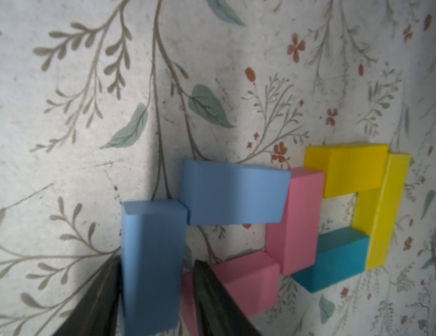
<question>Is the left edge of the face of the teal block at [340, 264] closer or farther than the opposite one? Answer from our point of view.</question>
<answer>closer</answer>
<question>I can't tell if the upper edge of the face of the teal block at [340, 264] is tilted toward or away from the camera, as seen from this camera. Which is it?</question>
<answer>toward the camera</answer>
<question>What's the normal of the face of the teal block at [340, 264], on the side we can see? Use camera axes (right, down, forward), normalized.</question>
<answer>(0.57, 0.18, -0.80)</answer>
